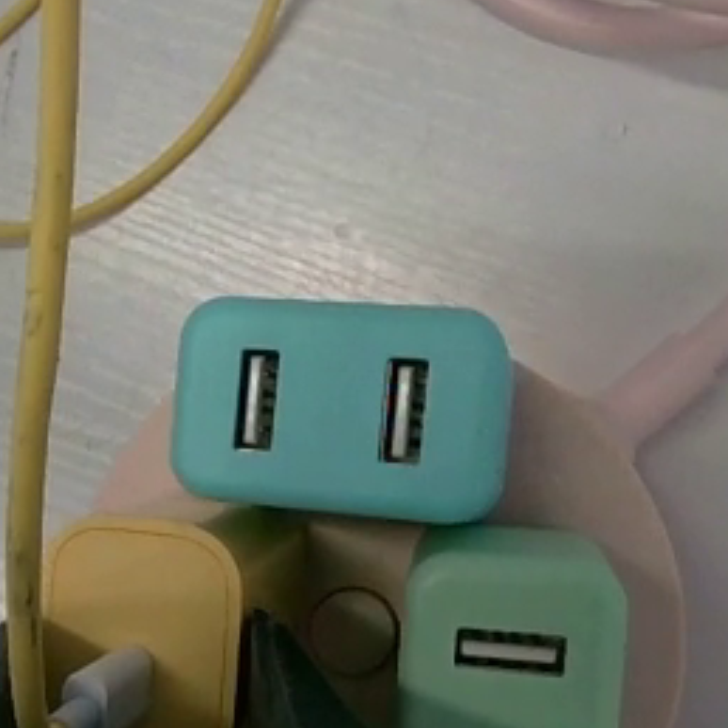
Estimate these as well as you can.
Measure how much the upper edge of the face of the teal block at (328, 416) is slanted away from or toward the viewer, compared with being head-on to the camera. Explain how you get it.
Normal (right, down, forward): (-0.12, -0.07, -0.99)
Result: Away by 1°

